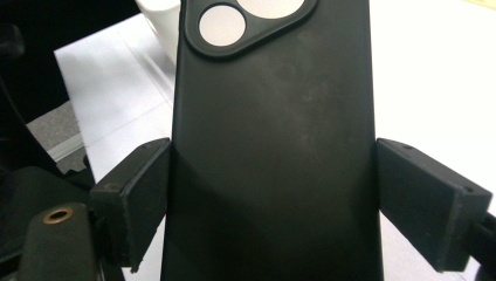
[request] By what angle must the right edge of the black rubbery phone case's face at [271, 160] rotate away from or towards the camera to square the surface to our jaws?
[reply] turn it 3 degrees away from the camera
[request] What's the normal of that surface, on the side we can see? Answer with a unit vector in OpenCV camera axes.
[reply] (-0.05, -0.11, -0.99)
